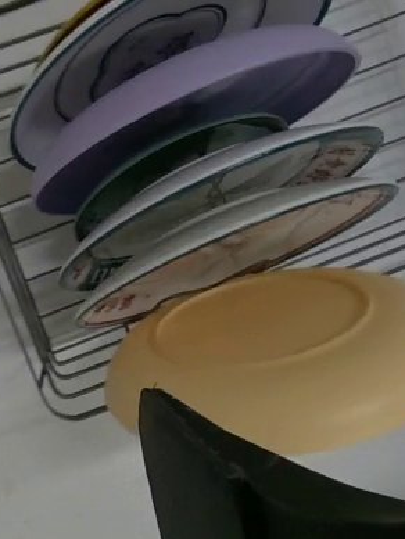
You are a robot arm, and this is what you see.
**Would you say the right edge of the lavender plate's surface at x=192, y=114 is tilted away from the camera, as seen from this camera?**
yes

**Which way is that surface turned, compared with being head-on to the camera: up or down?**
down

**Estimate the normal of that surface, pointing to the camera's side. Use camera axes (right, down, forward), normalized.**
x=0.37, y=0.92, z=-0.08

